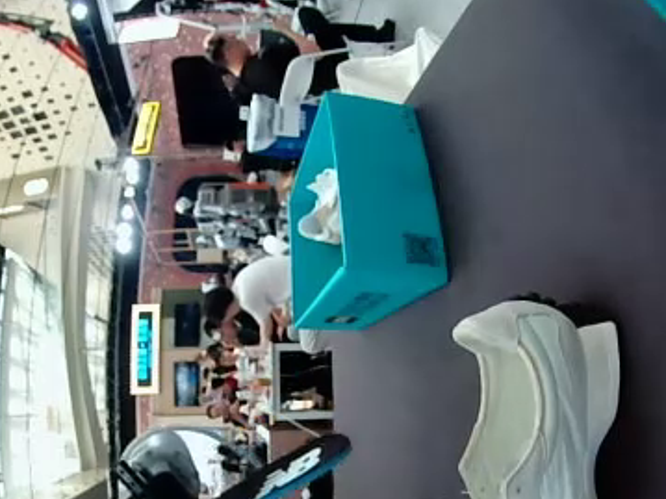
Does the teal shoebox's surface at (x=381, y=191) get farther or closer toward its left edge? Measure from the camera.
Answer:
closer
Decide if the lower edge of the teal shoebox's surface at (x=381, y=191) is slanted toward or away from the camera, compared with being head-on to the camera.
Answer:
toward
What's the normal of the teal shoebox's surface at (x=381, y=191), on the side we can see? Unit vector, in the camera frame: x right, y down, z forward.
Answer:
x=0.27, y=-0.38, z=-0.89
